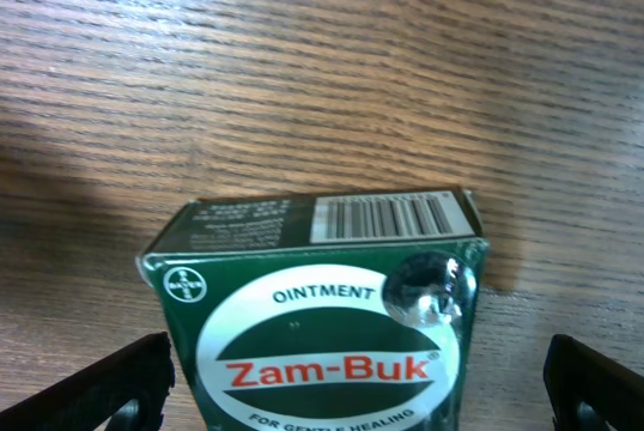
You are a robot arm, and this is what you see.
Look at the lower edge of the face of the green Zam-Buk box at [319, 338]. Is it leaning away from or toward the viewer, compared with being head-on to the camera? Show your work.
Normal (right, down, forward): (-0.08, 0.44, -0.90)
Result: Away
